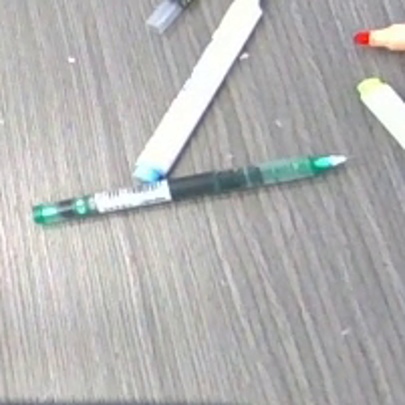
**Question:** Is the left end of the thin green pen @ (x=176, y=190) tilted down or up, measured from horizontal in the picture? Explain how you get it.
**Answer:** Ends: left (x=33, y=216); right (x=346, y=159)
Result: down

